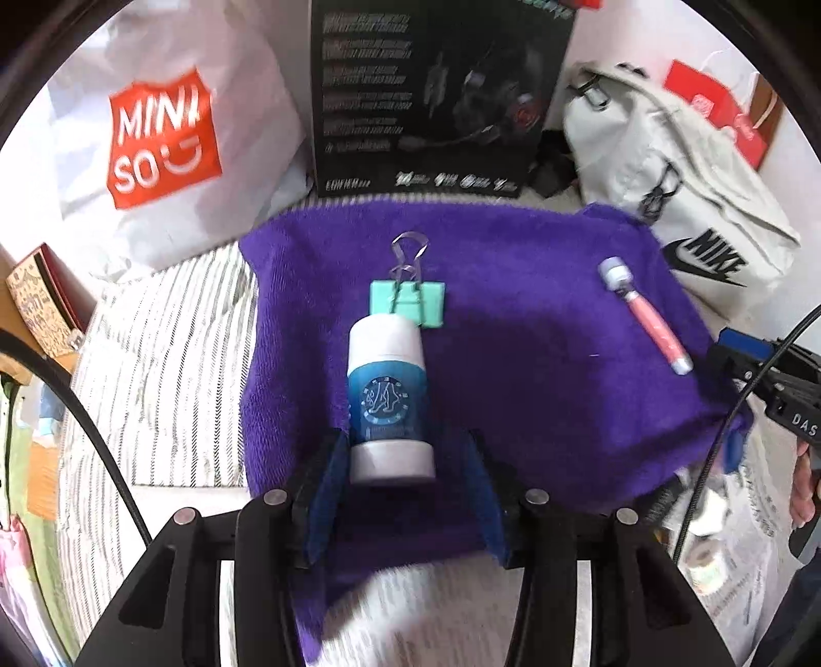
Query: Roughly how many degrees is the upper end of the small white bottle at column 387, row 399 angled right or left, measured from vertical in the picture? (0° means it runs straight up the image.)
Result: 2 degrees left.
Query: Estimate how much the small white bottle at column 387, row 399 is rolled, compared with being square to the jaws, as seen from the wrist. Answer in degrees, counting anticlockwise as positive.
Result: 5
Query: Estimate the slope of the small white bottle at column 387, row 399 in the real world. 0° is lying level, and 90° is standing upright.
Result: 1 degree.
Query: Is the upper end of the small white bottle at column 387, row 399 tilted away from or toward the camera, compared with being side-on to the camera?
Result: Away from the camera.
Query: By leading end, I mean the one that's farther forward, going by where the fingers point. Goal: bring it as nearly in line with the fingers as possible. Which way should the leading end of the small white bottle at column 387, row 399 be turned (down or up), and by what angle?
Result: Turn it 46 degrees down.
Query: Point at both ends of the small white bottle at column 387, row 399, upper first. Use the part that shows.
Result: column 384, row 314 and column 391, row 485
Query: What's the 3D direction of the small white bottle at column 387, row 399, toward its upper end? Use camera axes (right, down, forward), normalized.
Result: [-0.07, -0.84, 0.54]
